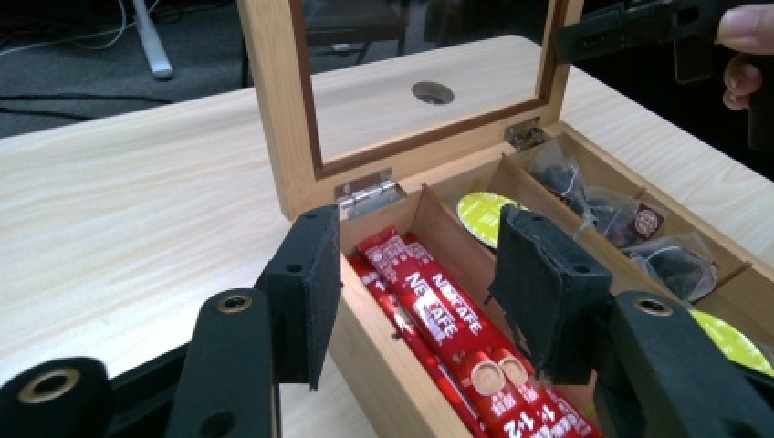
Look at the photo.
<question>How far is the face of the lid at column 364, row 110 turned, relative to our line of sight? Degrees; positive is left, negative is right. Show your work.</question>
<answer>Normal (right, down, forward): x=0.61, y=0.31, z=-0.73
Result: -35</answer>
